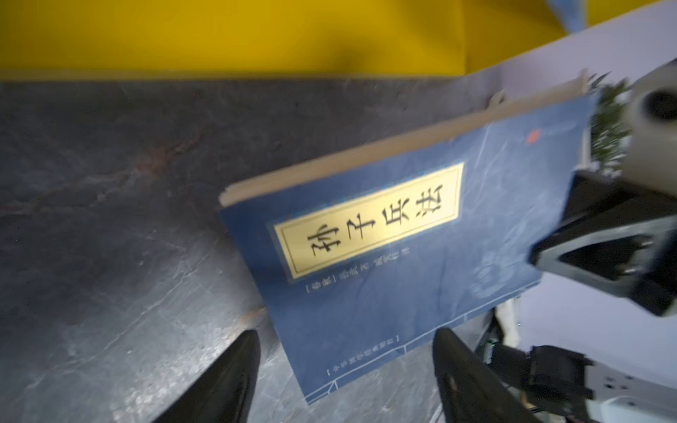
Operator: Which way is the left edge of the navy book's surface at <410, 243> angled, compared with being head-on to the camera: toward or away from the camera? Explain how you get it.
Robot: Normal (right, down, forward): [0.30, 0.39, -0.87]
Result: toward
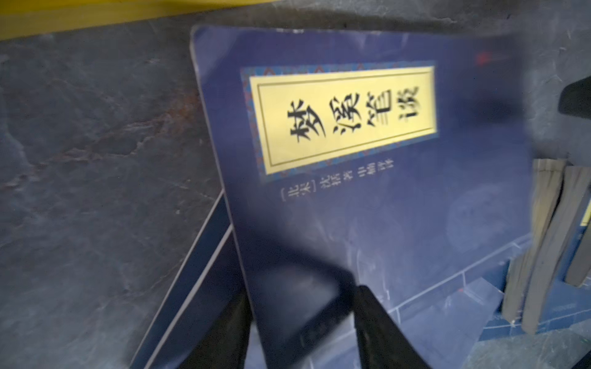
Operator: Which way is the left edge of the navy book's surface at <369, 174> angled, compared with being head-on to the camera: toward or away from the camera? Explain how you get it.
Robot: Normal (right, down, forward): [0.35, 0.11, -0.93]
Result: toward
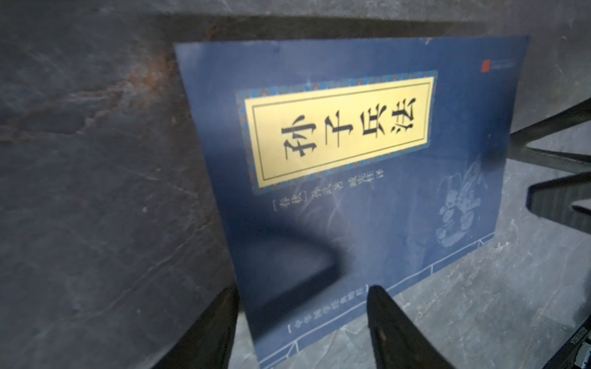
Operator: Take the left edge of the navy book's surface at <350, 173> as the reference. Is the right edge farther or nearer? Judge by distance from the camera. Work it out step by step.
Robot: Normal (right, down, forward): [0.37, 0.26, -0.89]
Result: farther
